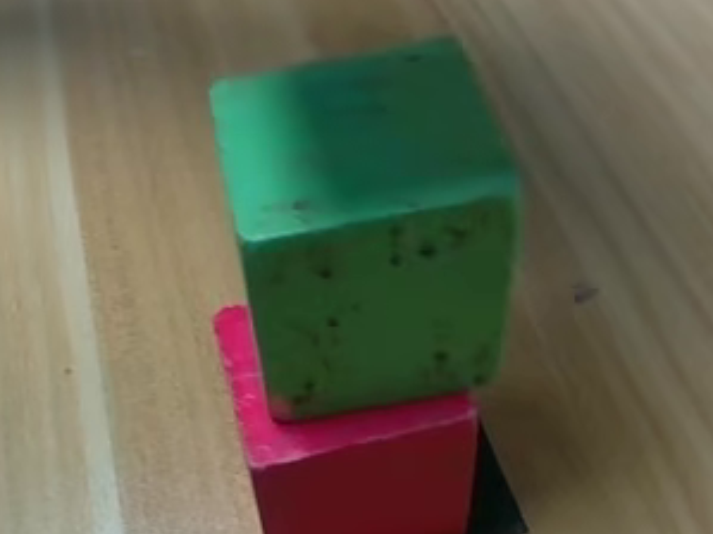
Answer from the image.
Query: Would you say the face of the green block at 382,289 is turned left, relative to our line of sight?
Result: No.
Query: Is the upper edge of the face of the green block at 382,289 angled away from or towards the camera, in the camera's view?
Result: Towards.
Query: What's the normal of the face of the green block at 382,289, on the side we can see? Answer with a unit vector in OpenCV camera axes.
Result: (0.22, 0.62, -0.76)
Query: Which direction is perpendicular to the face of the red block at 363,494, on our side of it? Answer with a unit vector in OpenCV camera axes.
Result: (0.26, 0.59, -0.76)
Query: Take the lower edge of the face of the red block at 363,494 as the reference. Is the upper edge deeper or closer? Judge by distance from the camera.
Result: Closer.
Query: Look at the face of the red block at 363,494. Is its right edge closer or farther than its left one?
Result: Farther.
